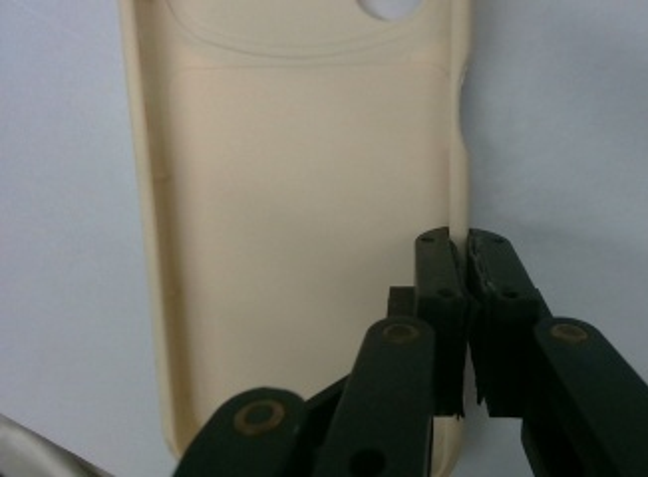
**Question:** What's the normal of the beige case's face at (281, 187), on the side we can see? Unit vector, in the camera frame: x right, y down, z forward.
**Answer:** (-0.28, 0.20, -0.94)

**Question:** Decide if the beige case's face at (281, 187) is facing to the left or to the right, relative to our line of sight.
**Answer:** To the left.

